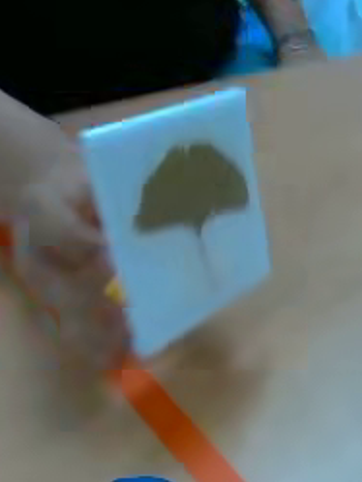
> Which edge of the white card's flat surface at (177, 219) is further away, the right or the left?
The right edge
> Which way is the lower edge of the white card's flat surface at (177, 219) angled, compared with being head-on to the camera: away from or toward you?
Away from me
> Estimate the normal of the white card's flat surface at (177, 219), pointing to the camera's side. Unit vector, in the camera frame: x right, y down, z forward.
x=0.66, y=0.21, z=-0.73
